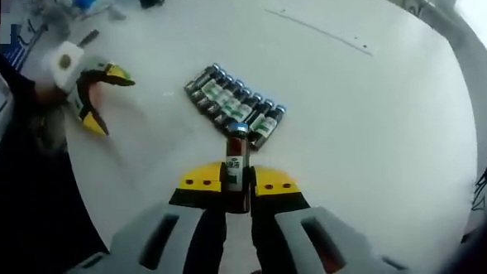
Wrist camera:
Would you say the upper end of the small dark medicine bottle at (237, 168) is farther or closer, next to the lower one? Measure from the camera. Farther
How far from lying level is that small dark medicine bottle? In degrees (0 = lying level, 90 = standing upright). 1 degree
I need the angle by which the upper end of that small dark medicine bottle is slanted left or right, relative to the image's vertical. 0 degrees
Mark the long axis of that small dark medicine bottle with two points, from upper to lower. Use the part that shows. (238, 123) and (237, 213)
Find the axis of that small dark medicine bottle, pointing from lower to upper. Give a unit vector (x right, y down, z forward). [-0.01, -0.93, 0.37]
